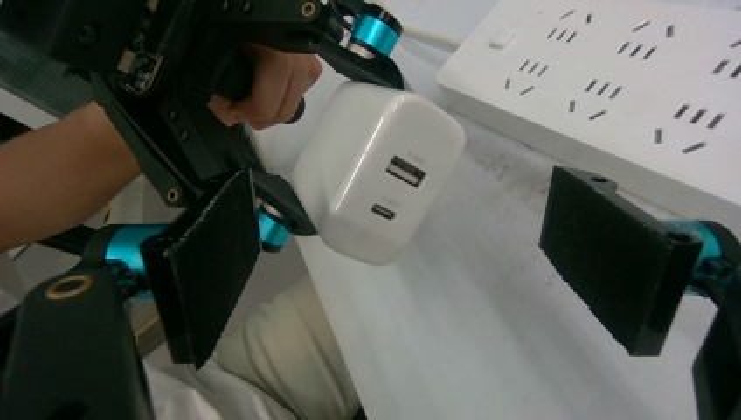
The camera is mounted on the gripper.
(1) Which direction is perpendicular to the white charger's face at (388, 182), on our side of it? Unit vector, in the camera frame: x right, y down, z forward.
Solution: [0.12, 0.31, -0.94]
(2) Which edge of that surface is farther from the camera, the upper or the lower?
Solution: the lower edge
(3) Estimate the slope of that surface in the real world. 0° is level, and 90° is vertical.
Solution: 61 degrees
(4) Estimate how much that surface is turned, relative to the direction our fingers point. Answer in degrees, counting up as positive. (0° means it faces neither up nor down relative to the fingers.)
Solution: 0
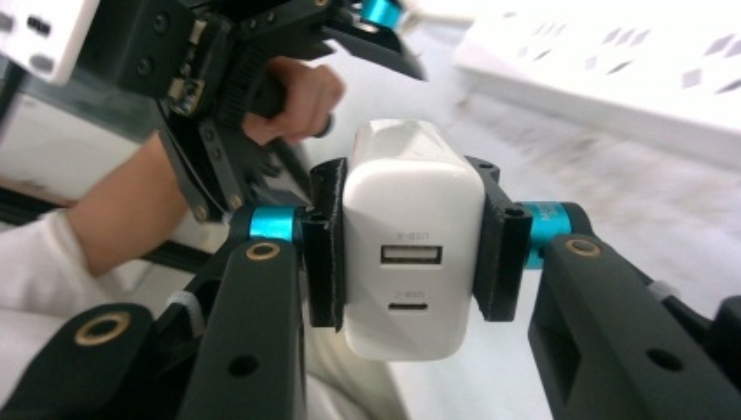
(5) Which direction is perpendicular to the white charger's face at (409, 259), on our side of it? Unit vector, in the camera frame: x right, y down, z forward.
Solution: [-0.01, 0.34, -0.94]
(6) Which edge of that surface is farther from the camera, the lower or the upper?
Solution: the lower edge
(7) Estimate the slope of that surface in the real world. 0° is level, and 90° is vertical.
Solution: 63 degrees
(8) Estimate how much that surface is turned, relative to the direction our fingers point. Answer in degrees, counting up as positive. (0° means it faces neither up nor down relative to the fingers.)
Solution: -2
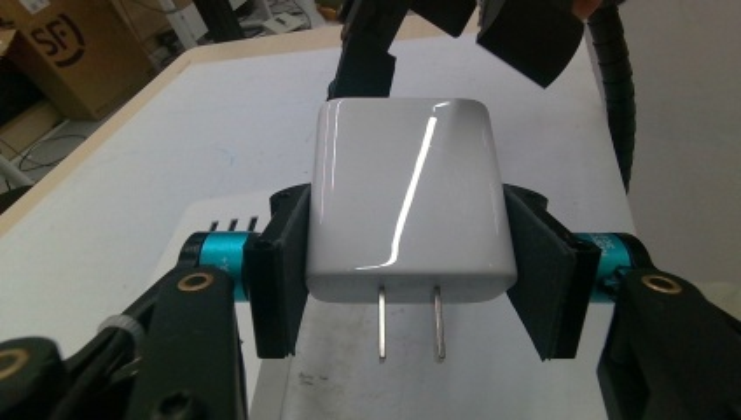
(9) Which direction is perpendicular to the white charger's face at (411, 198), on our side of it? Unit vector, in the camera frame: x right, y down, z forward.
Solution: [0.01, -0.44, -0.90]
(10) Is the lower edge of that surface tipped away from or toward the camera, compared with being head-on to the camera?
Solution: toward the camera
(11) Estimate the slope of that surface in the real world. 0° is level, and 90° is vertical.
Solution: 21 degrees
